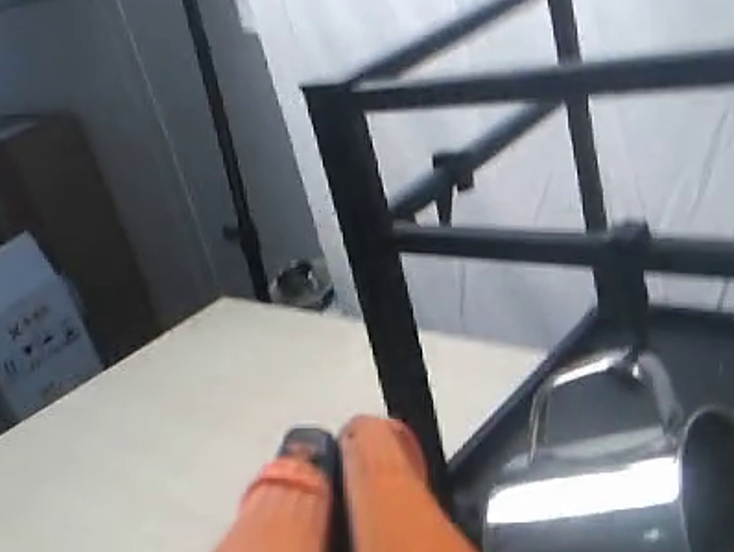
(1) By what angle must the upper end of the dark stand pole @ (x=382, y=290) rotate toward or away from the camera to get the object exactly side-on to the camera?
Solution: Turn it 24 degrees away from the camera.
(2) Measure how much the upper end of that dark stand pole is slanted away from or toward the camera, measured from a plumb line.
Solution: 0 degrees.
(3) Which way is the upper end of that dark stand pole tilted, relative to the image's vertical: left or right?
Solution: Left.
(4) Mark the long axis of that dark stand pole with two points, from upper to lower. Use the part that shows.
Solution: (x=328, y=81) and (x=439, y=504)
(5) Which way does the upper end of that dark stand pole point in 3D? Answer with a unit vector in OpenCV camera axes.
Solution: (-0.24, -0.90, -0.37)
